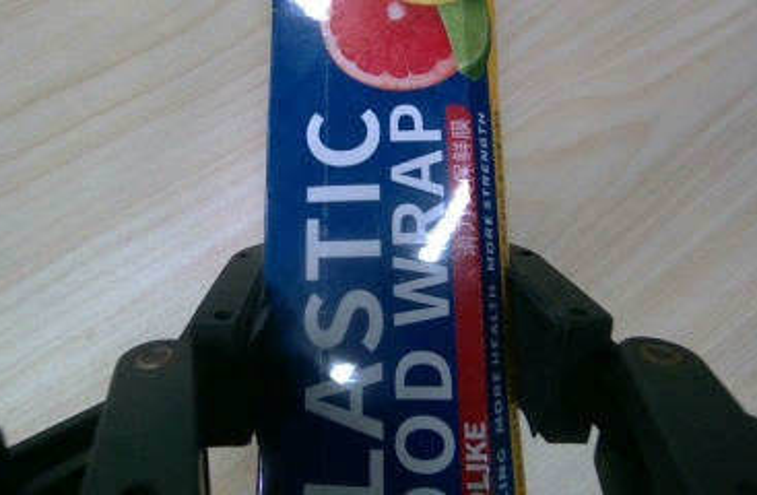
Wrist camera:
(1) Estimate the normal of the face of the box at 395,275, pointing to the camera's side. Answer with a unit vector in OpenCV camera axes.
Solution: [0.03, -0.19, -0.98]
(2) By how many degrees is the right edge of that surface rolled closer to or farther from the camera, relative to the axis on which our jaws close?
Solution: 3 degrees closer to the camera
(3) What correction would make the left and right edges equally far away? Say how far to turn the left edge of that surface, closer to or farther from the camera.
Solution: turn it 4 degrees farther from the camera
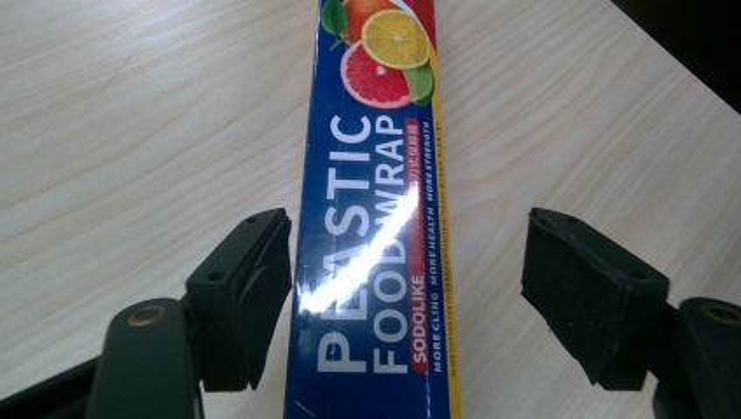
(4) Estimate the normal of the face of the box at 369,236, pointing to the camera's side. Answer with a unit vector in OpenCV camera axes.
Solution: [0.11, -0.36, -0.93]
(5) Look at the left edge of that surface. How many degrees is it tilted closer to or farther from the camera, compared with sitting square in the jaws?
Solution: 6 degrees closer to the camera
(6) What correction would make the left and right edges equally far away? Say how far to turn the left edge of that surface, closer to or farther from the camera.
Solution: turn it 7 degrees farther from the camera
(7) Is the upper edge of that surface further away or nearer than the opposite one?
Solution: further away
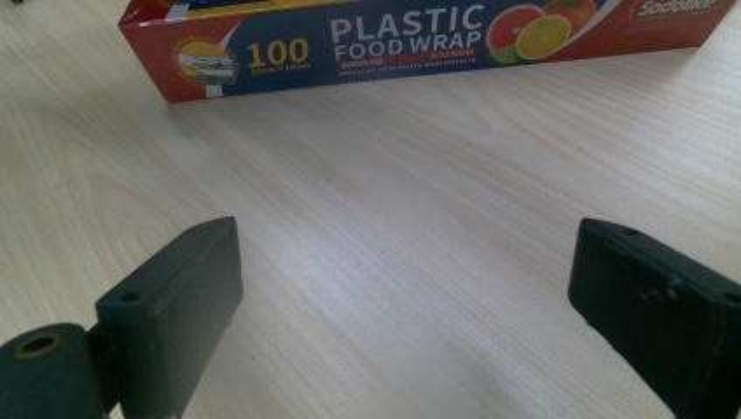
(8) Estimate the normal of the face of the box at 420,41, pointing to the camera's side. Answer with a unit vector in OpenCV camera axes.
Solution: [0.07, 0.78, -0.62]
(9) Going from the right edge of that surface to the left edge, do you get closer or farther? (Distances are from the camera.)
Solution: closer
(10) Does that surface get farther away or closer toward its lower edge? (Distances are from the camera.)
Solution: farther away
